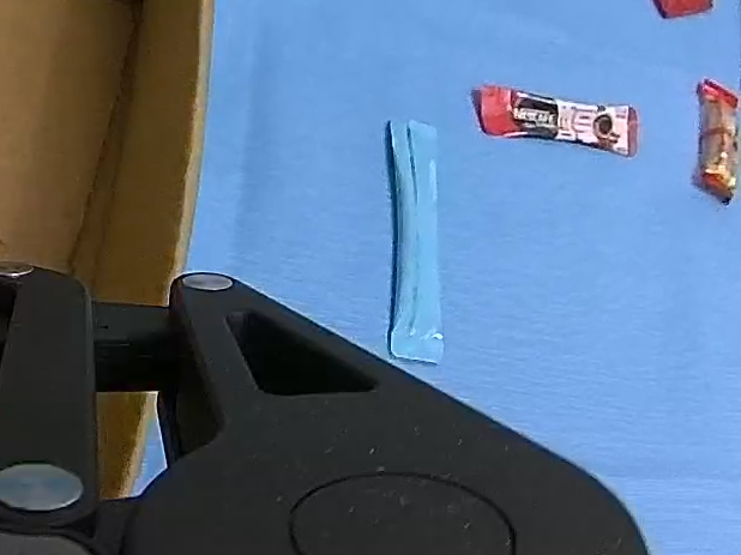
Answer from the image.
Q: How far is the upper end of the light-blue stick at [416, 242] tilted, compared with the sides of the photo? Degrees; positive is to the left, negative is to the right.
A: 1
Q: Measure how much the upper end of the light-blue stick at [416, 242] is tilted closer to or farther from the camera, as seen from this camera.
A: 32 degrees farther from the camera
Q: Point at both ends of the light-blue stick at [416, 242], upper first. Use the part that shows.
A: [410, 117] and [415, 367]
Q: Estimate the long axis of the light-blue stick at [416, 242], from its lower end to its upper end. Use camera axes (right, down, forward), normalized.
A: x=-0.01, y=-0.87, z=0.49
